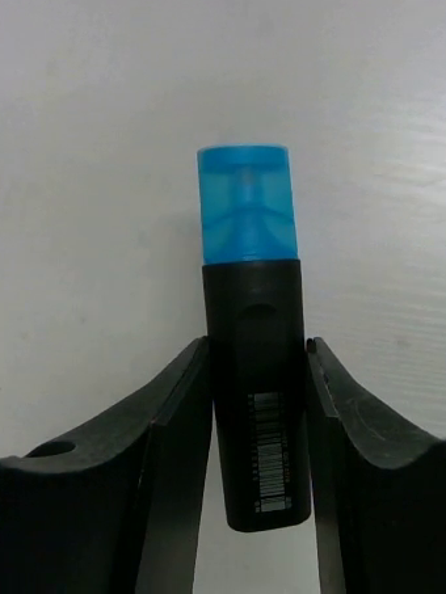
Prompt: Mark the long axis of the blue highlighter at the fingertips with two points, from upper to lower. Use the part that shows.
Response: [241, 144] and [270, 529]

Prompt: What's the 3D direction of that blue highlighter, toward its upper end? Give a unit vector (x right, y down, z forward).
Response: (-0.08, -1.00, 0.01)

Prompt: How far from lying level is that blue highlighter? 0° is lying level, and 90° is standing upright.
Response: 1°

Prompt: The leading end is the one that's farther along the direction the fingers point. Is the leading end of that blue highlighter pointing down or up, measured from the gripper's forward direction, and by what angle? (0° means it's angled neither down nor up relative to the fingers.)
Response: up by 39°

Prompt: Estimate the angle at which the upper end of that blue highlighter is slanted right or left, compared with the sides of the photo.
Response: left by 4°

